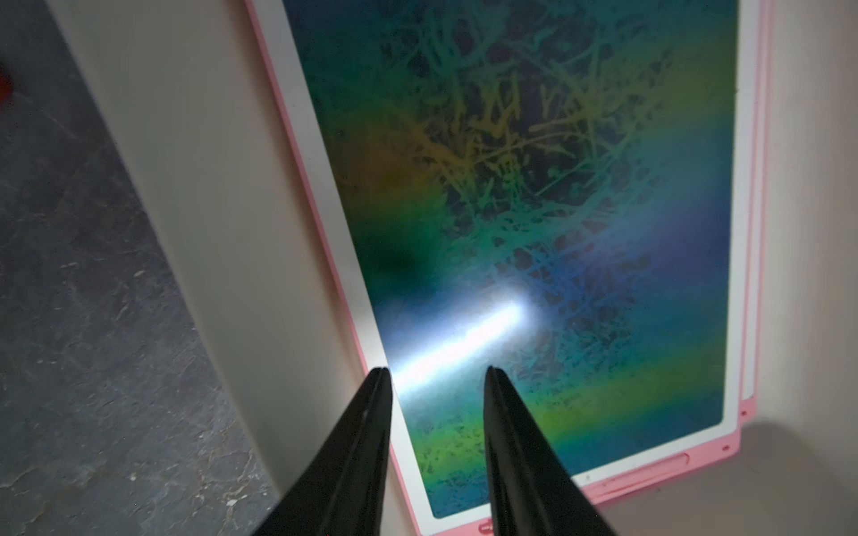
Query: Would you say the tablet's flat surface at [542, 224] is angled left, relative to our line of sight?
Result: no
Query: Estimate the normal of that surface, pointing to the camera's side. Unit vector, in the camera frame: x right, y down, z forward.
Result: (0.08, 0.24, -0.97)
